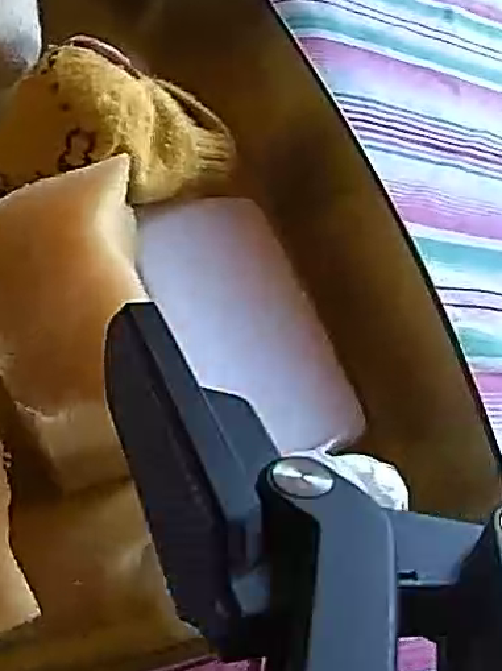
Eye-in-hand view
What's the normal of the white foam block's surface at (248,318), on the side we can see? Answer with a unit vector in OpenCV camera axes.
[0.40, -0.54, -0.74]

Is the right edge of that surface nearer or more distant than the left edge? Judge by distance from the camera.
more distant

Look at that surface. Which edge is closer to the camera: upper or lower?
lower

